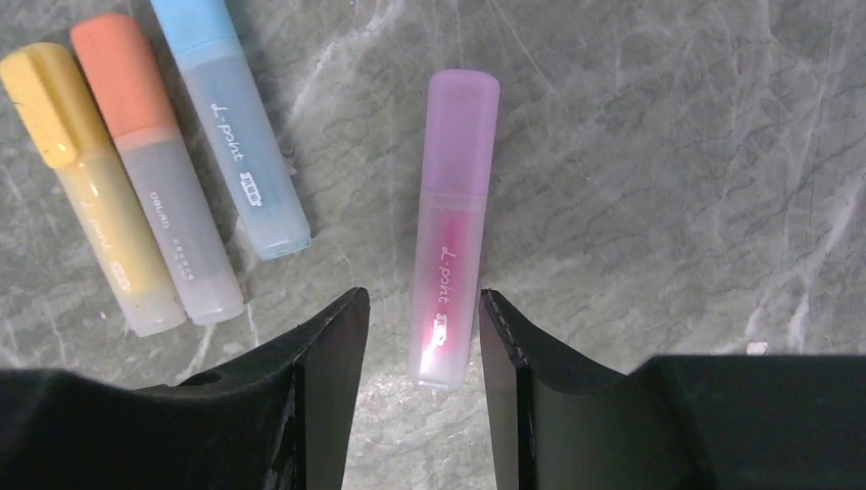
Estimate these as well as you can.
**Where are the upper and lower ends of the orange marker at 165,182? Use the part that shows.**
97,14 and 221,321

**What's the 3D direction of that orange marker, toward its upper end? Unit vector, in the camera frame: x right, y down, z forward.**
[-0.27, -0.94, -0.21]

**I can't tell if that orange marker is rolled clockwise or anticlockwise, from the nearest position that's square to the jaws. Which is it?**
Anticlockwise.

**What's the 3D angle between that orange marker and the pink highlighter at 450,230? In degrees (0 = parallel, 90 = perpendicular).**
20 degrees.

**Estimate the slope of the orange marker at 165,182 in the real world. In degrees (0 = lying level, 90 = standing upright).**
2 degrees.

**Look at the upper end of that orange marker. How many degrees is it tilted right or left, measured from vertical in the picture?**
22 degrees left.

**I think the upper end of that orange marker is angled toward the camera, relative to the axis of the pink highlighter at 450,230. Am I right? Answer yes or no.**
No.

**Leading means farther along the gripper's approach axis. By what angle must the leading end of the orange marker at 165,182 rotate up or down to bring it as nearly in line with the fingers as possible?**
Turn it 53 degrees down.

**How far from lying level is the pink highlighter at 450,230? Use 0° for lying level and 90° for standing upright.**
1 degree.

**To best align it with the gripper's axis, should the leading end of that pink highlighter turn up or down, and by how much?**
Turn it 54 degrees down.

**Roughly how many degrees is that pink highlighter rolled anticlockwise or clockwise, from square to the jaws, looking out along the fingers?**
5 degrees clockwise.

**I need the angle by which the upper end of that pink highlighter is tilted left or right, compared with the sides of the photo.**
5 degrees right.

